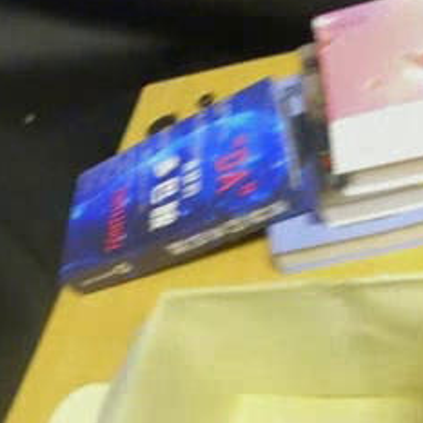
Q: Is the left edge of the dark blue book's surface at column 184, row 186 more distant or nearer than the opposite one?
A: more distant
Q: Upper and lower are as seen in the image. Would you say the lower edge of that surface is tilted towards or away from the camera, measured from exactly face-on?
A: towards
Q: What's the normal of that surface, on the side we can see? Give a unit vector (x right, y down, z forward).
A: (-0.56, -0.53, -0.63)
